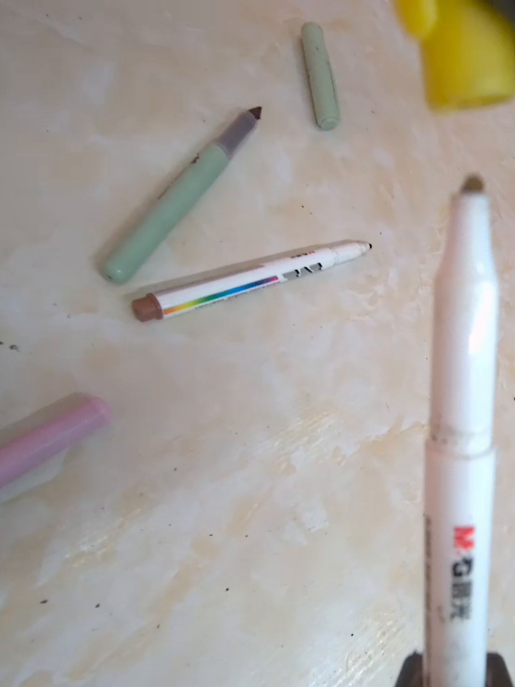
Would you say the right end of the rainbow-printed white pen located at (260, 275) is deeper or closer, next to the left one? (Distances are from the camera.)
deeper
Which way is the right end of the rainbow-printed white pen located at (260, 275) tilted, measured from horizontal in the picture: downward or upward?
up
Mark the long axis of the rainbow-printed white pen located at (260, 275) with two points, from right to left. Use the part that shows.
(370, 243) and (134, 313)
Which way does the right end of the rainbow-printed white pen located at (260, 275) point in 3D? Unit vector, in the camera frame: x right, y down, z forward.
x=0.82, y=-0.35, z=0.45
